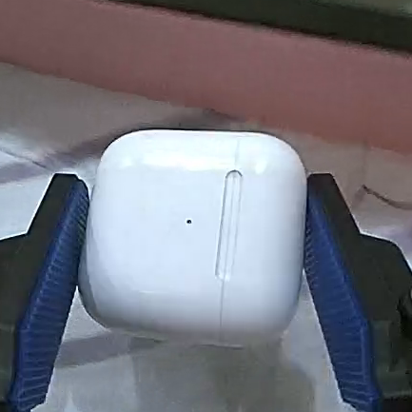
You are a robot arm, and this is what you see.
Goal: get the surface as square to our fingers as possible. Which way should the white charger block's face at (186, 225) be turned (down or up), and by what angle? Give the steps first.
Normal (right, down, forward): (-0.08, -0.25, -0.96)
Fingers: (-0.03, -0.51, 0.86)
Result: turn it 45 degrees down
